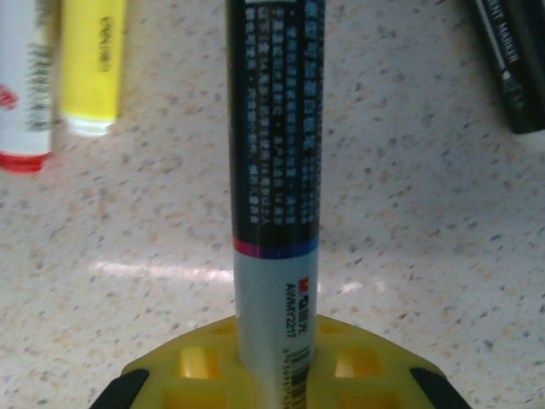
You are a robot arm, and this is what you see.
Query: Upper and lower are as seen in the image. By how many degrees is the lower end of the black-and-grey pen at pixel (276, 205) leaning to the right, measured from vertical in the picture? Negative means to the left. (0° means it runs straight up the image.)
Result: 0
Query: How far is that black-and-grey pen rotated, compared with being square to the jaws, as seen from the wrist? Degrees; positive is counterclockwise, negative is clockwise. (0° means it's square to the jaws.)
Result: 0
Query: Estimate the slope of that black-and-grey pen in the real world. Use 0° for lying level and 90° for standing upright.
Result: 3°
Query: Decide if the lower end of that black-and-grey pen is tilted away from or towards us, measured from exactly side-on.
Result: away
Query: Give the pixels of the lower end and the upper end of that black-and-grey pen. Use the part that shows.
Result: (277, 408) and (274, 0)
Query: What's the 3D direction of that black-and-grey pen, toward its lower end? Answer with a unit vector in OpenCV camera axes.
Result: x=0.01, y=0.97, z=0.24
